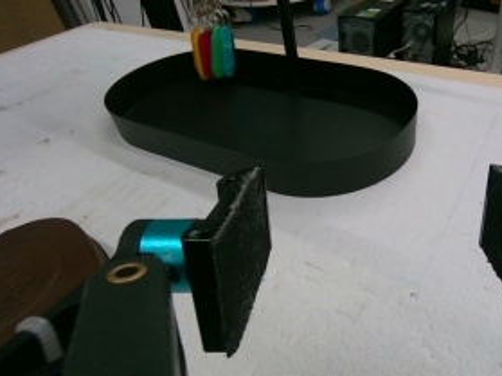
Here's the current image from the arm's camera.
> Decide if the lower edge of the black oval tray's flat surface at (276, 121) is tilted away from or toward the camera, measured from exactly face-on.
Toward.
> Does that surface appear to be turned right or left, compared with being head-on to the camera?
Left.
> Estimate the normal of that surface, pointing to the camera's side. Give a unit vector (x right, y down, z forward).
x=-0.23, y=-0.76, z=-0.61
